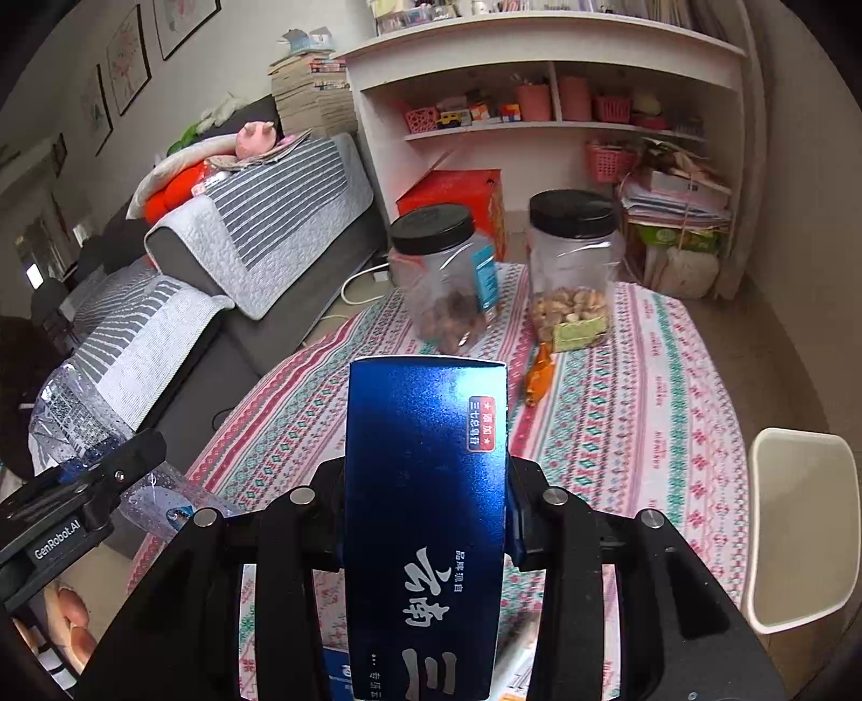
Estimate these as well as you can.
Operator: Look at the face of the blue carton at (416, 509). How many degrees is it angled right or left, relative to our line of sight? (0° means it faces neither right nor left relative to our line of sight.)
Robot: 1° right
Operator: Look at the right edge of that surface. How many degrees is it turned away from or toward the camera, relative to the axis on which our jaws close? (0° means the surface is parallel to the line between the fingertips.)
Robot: 3° away from the camera
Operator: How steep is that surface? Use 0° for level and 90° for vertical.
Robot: 32°
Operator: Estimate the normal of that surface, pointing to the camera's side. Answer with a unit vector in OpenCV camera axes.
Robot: (0.05, -0.30, -0.95)
